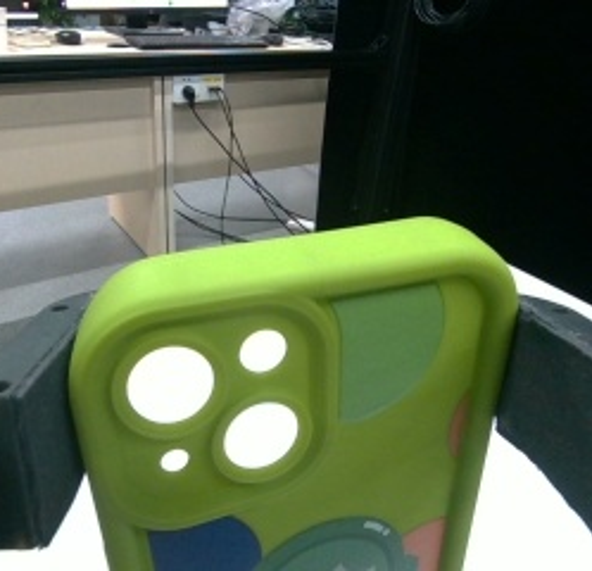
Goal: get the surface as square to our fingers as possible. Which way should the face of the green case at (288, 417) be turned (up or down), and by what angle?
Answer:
Turn it up by 1 degree
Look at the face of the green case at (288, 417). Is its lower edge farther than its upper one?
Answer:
Yes
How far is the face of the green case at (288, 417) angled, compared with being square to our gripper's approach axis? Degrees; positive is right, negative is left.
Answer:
12
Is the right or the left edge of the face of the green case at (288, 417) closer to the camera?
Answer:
Left
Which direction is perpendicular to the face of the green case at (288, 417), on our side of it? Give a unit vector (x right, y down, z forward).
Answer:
x=0.28, y=0.33, z=-0.90
